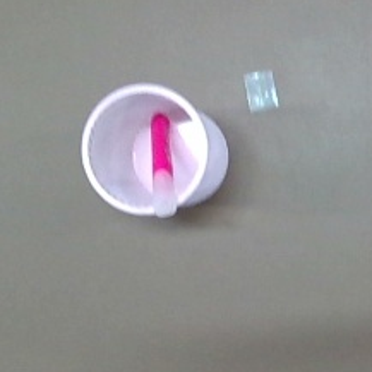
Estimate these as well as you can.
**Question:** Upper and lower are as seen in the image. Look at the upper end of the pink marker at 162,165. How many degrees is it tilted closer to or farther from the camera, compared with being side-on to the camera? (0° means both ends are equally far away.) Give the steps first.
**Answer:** Ends: upper 158,113; lower 165,217
Axis, lower to upper (right, down, forward): (-0.06, -0.61, 0.79)
Result: 54° farther from the camera

